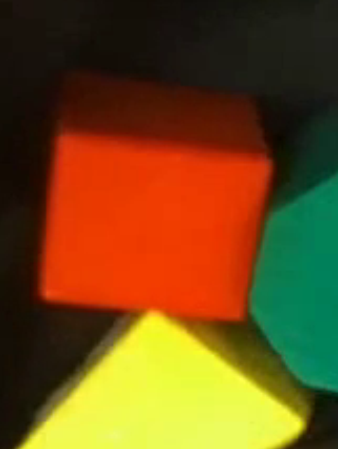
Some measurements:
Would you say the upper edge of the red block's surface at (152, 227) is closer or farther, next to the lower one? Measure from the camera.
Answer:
closer
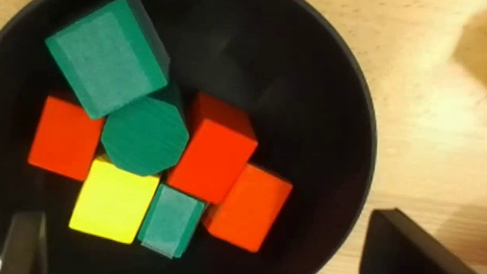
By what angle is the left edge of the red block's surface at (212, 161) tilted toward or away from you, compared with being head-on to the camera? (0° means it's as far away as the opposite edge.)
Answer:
toward by 5 degrees
